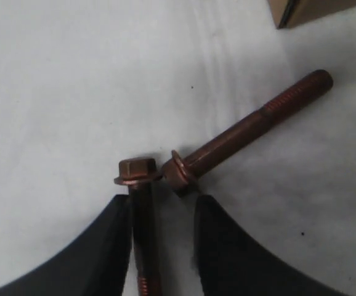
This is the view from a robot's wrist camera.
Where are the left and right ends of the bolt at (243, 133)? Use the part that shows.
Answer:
(169, 183) and (330, 75)
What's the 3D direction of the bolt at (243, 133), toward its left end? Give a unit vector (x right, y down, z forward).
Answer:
(-0.83, 0.56, 0.01)
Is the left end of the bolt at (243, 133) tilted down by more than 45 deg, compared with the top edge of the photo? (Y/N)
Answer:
N
